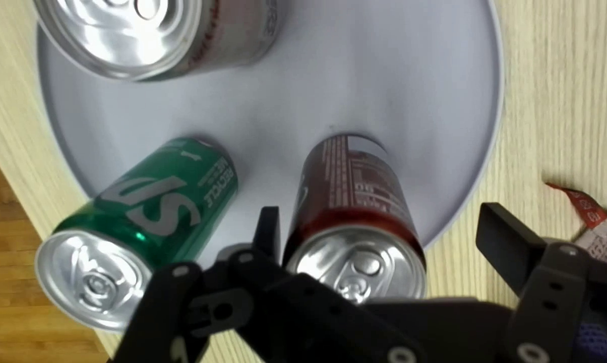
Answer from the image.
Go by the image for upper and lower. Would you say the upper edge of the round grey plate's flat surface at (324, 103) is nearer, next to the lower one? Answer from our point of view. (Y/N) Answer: Y
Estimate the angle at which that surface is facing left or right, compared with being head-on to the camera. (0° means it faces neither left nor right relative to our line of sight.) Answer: left by 4°
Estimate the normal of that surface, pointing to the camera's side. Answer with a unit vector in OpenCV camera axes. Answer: (-0.12, 0.39, -0.91)
